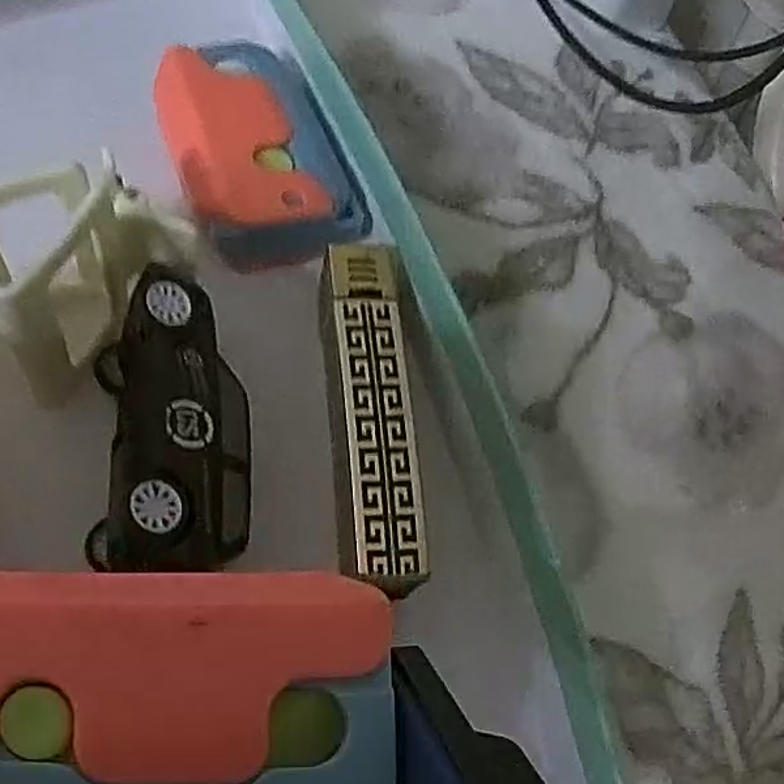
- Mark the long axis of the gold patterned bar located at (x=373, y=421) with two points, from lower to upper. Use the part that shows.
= (x=384, y=599) and (x=355, y=243)
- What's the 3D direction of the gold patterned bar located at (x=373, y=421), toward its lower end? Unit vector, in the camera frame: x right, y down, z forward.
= x=0.09, y=0.90, z=-0.44
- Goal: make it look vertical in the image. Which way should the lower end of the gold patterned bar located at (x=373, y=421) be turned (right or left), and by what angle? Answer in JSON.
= {"turn": "left", "degrees": 5}
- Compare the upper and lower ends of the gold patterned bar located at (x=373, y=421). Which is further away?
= upper
